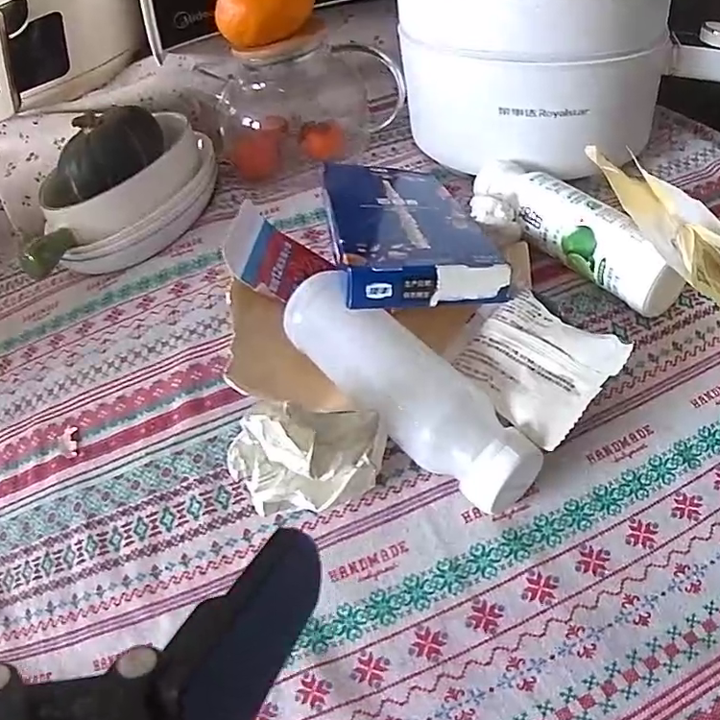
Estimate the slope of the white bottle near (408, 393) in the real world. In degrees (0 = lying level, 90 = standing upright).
4 degrees
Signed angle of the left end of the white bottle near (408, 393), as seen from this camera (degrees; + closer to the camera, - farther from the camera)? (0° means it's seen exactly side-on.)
-31
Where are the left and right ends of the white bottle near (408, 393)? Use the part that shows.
(296, 290) and (525, 492)
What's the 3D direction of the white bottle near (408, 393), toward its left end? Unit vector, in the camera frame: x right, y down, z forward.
(-0.61, -0.55, 0.56)
